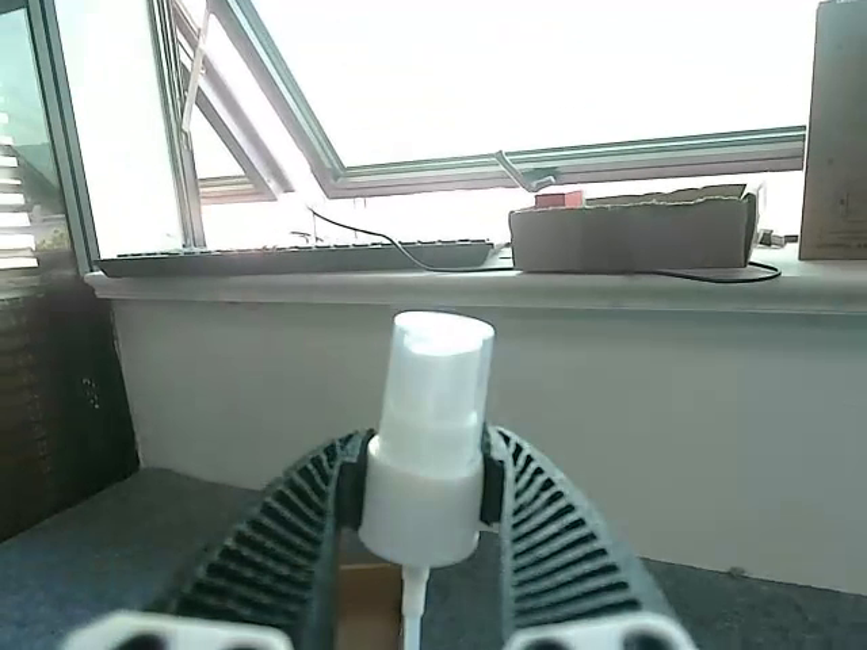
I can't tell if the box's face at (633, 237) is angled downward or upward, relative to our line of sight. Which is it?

down

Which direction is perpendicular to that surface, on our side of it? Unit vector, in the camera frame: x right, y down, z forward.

[-0.41, 0.29, -0.87]

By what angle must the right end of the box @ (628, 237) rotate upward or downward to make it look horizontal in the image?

turn it 2° down

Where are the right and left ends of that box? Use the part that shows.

(761, 232) and (510, 241)

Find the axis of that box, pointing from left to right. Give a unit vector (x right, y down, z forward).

[0.91, 0.02, -0.42]

